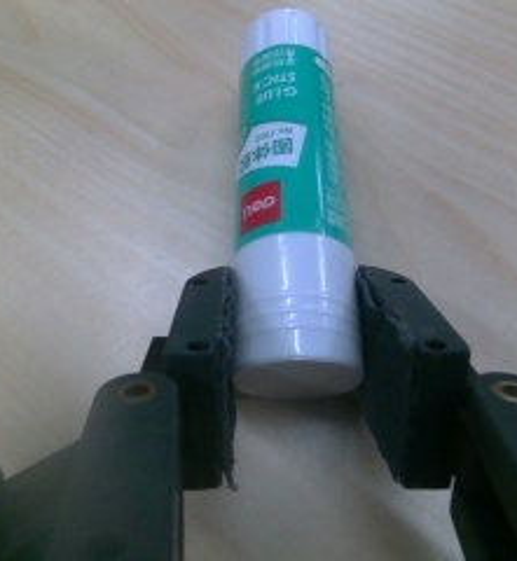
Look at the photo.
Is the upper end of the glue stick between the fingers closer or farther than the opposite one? Farther.
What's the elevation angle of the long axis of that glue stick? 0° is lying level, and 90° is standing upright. 4 degrees.
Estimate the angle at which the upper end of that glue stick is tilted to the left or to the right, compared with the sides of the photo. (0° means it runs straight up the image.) 3 degrees left.
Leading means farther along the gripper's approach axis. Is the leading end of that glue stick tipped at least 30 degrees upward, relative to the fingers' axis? Yes.
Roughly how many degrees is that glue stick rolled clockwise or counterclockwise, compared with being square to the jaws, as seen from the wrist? 1 degree CCW.
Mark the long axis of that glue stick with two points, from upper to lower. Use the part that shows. 282,9 and 303,395
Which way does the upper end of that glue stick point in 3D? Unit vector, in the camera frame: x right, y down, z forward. x=-0.02, y=-0.91, z=0.42
